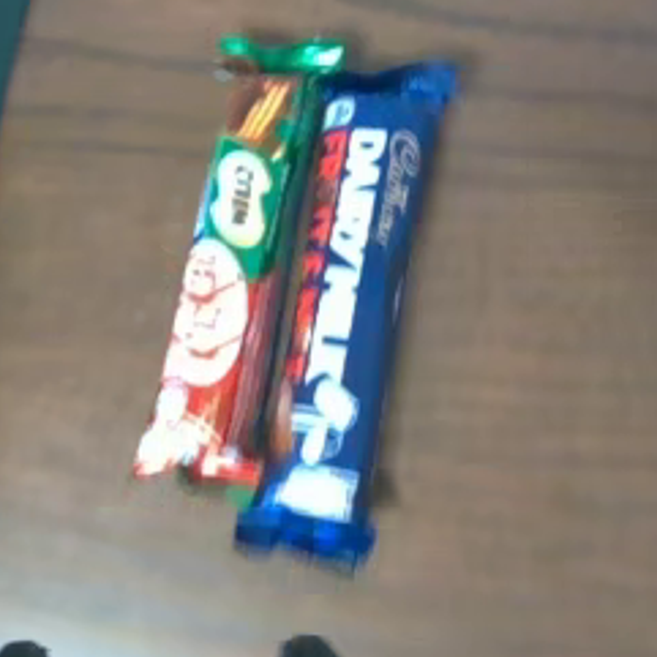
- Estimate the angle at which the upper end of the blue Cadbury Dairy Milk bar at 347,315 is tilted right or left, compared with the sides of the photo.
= Right by 9°.
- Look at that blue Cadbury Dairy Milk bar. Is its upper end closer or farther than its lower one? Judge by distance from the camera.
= Farther.
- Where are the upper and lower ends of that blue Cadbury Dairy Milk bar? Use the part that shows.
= 389,57 and 306,559
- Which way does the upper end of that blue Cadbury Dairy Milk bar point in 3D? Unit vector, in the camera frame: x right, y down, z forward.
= (0.15, -0.97, 0.19)
